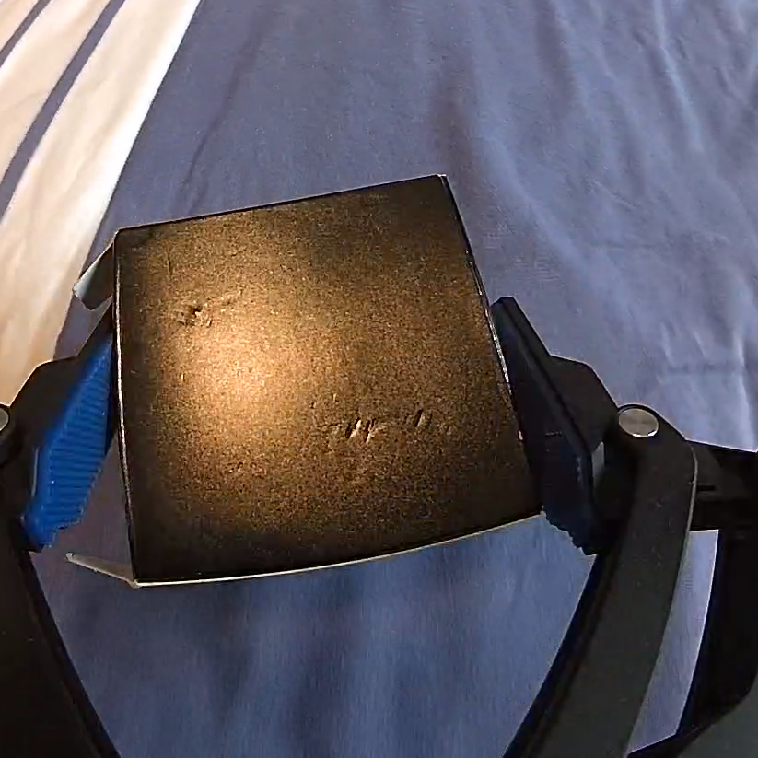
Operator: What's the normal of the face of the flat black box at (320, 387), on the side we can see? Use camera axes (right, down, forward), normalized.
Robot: [0.03, -0.27, -0.96]
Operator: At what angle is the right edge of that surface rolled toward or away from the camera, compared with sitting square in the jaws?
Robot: 5 degrees toward the camera
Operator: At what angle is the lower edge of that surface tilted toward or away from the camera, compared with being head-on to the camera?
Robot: 15 degrees toward the camera
